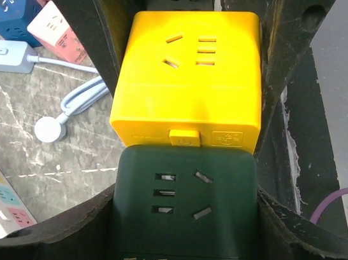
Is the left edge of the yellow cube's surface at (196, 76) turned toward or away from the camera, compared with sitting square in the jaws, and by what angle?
3° away from the camera
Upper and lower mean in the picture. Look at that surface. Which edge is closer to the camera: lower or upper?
The lower edge
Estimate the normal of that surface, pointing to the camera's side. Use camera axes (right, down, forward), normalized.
x=-0.13, y=-0.38, z=-0.92
